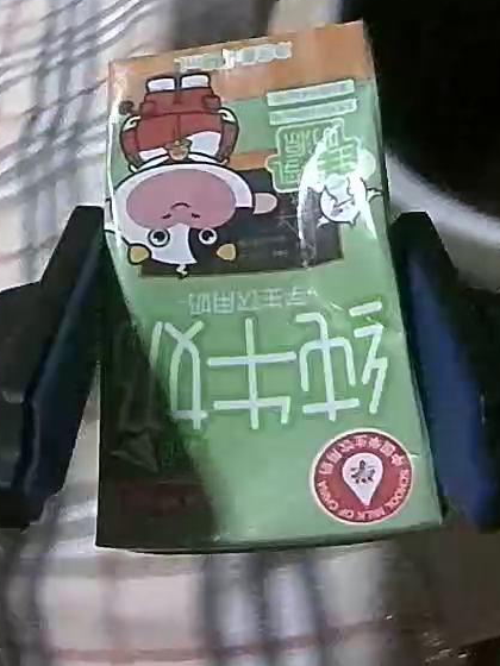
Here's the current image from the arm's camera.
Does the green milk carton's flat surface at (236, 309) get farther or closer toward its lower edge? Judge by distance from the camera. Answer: closer
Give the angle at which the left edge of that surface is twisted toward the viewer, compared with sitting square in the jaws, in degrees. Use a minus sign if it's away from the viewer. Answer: -10
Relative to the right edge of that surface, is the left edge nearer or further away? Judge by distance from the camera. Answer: further away
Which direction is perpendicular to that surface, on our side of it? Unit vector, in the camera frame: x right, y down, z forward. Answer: x=-0.16, y=-0.17, z=-0.97
